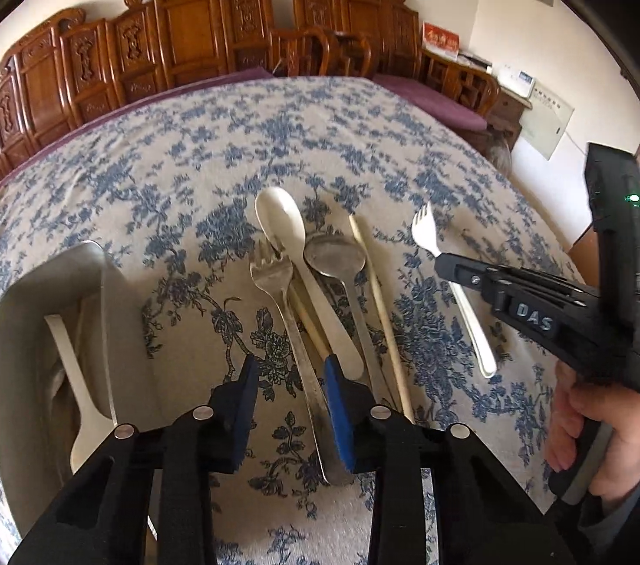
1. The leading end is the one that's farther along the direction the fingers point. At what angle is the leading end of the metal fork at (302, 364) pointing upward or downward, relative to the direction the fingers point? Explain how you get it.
Ends: upper (262, 240); lower (342, 485)
Axis, lower to upper (right, down, forward): [-0.34, -0.83, 0.44]
Fingers: [-0.11, -0.22, 0.97]
Result: upward by 47°
